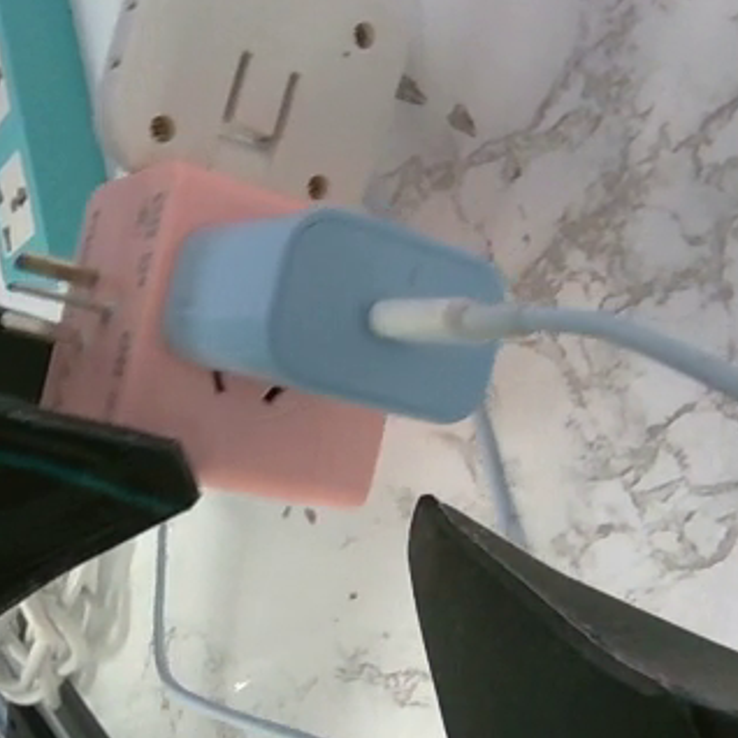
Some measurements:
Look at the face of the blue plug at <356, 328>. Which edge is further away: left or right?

the right edge

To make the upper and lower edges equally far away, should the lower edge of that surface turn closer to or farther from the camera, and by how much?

turn it closer to the camera by 5°

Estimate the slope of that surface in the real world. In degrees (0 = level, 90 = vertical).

83°

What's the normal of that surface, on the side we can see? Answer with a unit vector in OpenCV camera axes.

(0.61, 0.10, -0.79)

